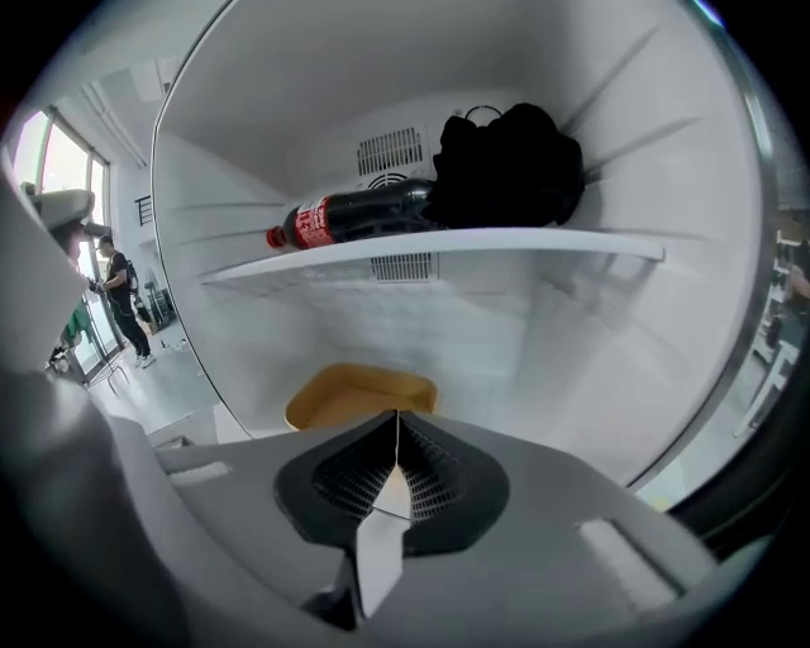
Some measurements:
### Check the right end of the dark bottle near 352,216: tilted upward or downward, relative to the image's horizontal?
Up.

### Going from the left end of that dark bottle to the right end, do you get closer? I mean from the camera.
Yes.

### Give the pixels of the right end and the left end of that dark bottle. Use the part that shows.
437,204 and 267,239

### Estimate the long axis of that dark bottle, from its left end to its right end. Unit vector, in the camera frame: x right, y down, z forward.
x=0.97, y=0.01, z=-0.23

